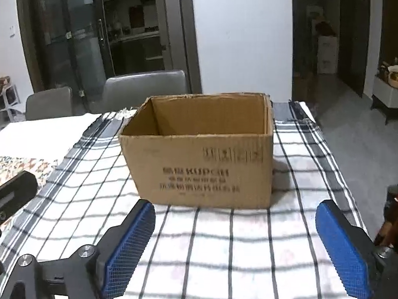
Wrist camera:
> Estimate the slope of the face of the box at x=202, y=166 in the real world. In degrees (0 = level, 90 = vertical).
87 deg
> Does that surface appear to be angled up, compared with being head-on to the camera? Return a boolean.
False
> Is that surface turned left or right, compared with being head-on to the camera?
Left
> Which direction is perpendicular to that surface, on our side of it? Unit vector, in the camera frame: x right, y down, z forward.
x=-0.20, y=0.60, z=-0.78
